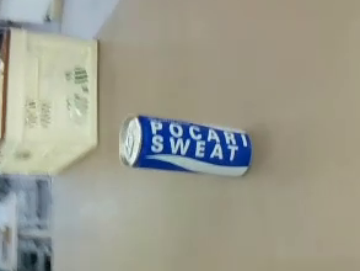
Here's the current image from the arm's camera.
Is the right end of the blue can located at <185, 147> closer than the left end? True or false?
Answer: false
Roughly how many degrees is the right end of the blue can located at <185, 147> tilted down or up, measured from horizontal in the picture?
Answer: 9 degrees down
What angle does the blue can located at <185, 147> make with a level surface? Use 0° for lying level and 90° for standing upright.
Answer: 88 degrees
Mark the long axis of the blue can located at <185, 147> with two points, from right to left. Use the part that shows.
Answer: <250, 158> and <119, 137>
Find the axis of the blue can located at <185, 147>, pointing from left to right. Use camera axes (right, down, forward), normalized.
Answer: (0.87, 0.14, 0.48)
